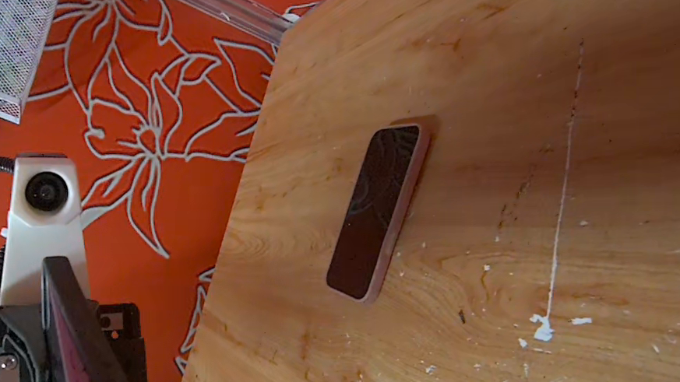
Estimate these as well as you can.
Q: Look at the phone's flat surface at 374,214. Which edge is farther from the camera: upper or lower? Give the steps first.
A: Normal (right, down, forward): [-0.80, -0.33, -0.50]
Result: upper
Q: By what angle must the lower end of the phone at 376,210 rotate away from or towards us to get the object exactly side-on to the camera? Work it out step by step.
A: Ends: lower 347,296; upper 406,119
Axis, upper to lower (right, down, forward): [-0.30, 0.94, -0.13]
Result: turn it away from us by 7°
